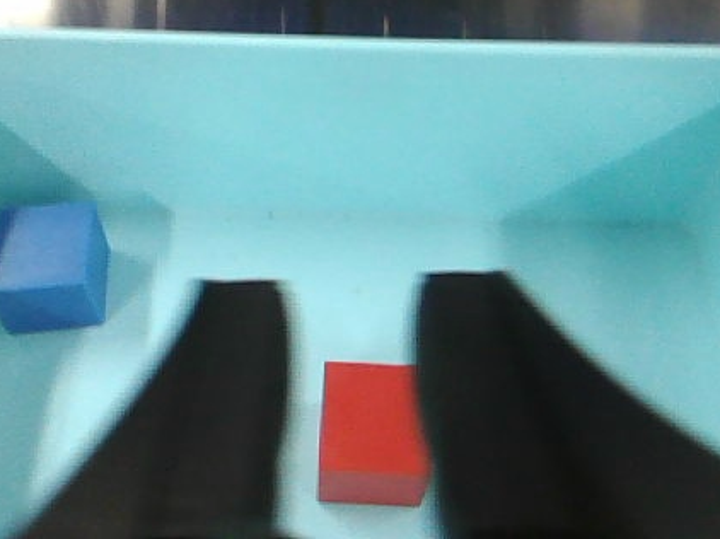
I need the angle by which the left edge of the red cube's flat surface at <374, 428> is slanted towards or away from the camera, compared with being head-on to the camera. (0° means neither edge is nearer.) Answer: Towards the camera by 4°.
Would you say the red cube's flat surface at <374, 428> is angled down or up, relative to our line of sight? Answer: Up.
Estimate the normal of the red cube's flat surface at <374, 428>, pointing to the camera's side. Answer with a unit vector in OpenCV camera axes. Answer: (0.05, -0.47, -0.88)
